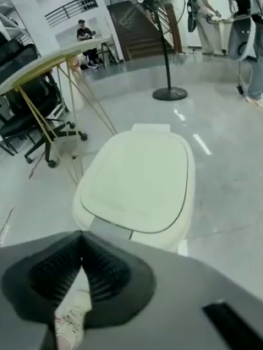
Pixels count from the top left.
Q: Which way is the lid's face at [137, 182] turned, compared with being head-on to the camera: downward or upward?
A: Up.
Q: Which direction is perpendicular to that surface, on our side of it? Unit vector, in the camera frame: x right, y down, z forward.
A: (-0.09, -0.60, -0.79)
